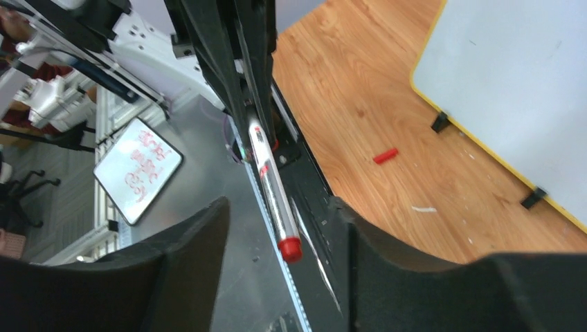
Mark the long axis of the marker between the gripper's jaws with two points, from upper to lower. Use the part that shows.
(251,117) and (296,261)
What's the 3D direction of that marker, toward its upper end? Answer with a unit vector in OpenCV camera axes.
(-0.27, -0.67, 0.70)
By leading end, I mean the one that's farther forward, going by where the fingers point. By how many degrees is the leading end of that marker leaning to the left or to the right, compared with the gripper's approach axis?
15° left.
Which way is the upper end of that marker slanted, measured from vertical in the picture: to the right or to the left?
Left.
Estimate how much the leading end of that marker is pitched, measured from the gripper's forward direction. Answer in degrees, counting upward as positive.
-6
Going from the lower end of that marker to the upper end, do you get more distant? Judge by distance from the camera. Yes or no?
Yes.
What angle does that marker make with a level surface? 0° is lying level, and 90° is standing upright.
11°.
